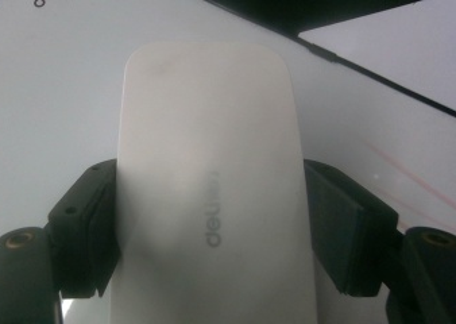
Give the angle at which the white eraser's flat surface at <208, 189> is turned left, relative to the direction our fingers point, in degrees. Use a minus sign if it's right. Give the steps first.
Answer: Normal (right, down, forward): (0.16, -0.27, -0.95)
Fingers: (-0.15, -0.30, 0.94)
Result: -1
